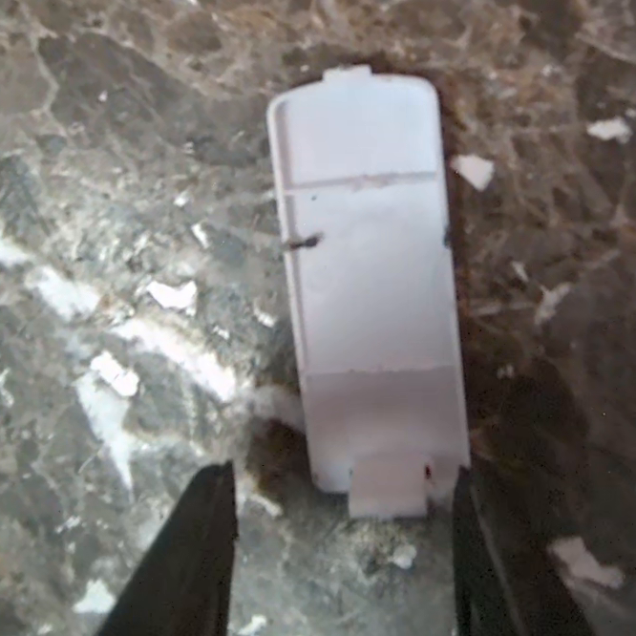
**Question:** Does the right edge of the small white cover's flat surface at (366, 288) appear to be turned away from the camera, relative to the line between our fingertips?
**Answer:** No.

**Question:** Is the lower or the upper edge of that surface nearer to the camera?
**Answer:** The upper edge.

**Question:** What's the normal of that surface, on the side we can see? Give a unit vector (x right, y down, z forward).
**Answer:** (-0.19, 0.37, -0.91)

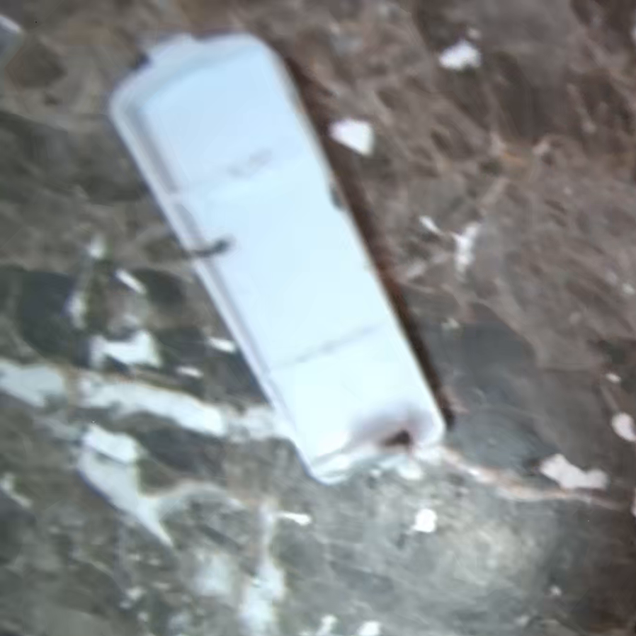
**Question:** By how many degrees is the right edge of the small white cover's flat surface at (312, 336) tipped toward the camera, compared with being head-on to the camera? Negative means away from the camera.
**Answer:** 33

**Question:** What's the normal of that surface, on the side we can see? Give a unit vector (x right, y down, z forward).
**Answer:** (-0.53, 0.09, -0.84)

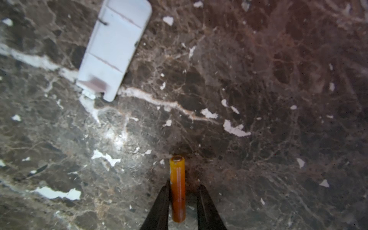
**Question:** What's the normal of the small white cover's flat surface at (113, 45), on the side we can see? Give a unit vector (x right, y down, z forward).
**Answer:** (0.05, 0.10, -0.99)

